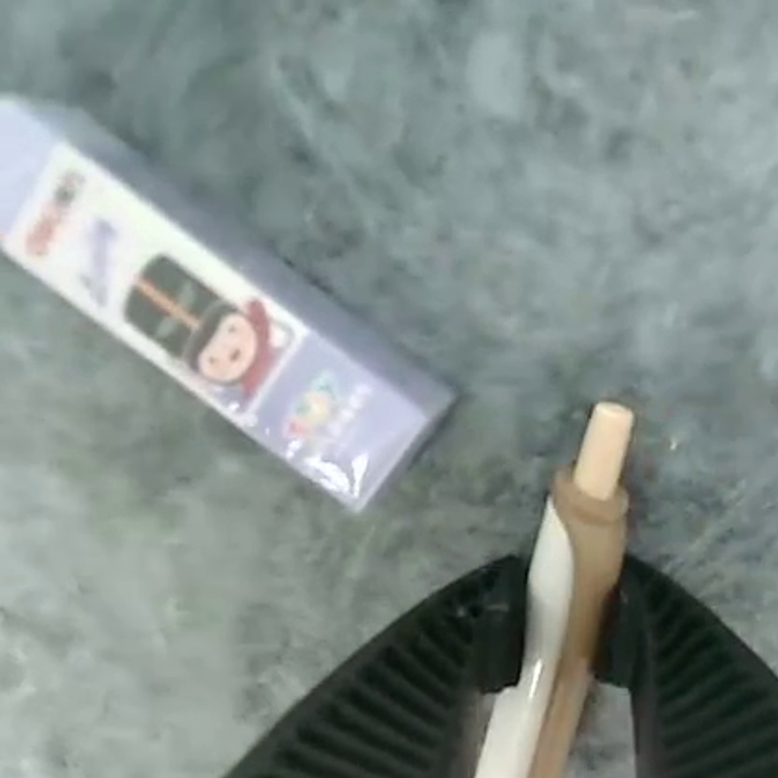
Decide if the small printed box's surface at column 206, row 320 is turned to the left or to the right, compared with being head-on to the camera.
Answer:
Left.
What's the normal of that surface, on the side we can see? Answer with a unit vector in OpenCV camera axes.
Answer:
x=-0.30, y=0.18, z=-0.94
